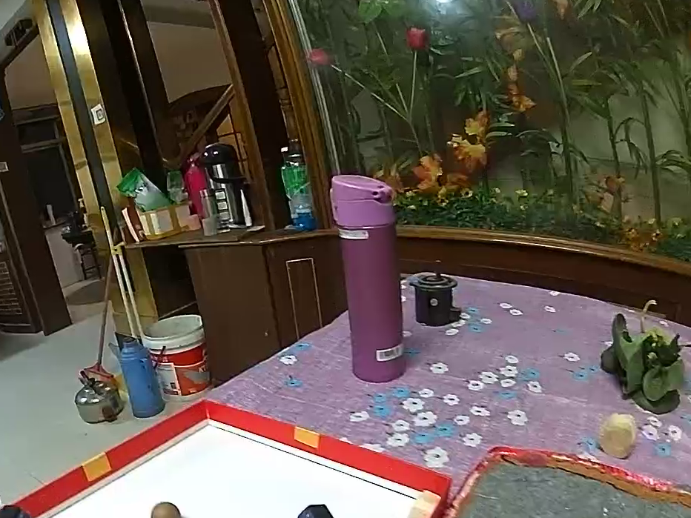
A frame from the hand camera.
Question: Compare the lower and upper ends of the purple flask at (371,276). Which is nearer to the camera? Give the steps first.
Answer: Ends: upper (355,173); lower (380,382)
Axis, lower to upper (right, down, forward): (-0.12, -0.97, -0.22)
Result: upper

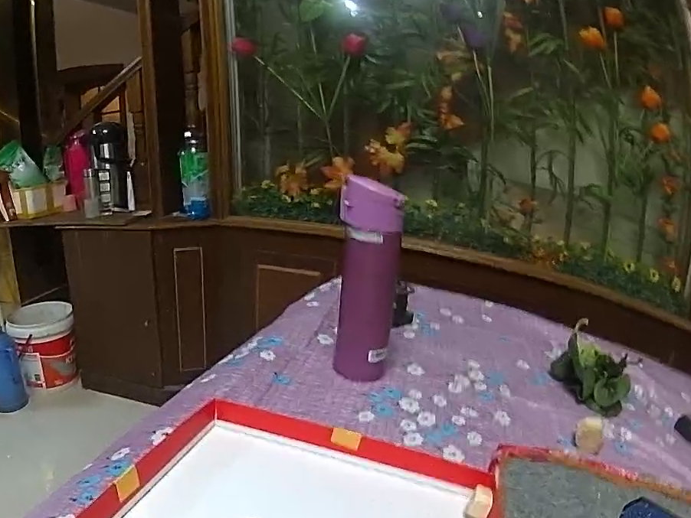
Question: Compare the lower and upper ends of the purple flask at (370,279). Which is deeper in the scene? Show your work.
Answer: Ends: lower (358,382); upper (375,177)
Axis, upper to lower (right, down, forward): (-0.08, 0.97, 0.21)
Result: lower

